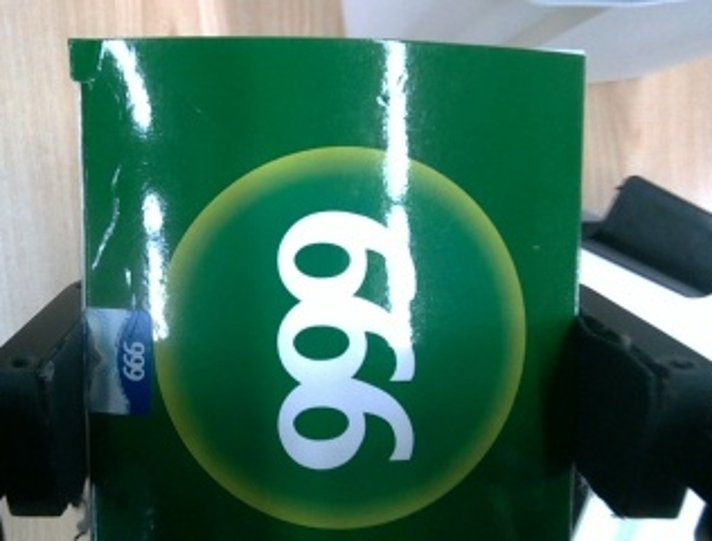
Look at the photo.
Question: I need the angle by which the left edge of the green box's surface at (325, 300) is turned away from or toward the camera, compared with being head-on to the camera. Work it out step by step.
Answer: Normal (right, down, forward): [0.20, 0.11, -0.98]
Result: Toward by 8°.

